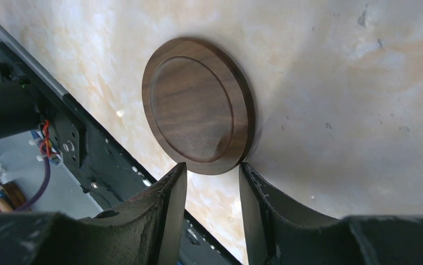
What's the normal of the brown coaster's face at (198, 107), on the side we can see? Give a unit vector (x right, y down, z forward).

(-0.59, 0.33, -0.74)

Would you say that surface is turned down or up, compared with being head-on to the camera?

Down

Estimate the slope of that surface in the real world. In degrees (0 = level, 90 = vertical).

1°

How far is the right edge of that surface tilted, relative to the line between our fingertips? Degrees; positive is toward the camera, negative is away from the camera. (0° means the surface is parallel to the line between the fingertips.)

34

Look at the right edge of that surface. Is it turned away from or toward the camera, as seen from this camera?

Toward the camera

